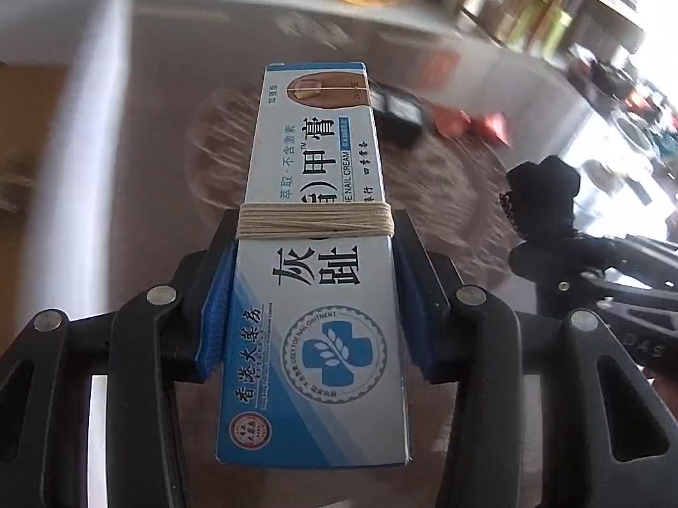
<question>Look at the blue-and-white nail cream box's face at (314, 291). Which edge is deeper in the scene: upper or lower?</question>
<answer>the upper edge</answer>
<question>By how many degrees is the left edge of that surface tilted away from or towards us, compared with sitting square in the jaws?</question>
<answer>2 degrees away from us</answer>
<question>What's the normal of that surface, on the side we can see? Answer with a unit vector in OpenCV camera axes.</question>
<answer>[0.04, -0.43, -0.90]</answer>
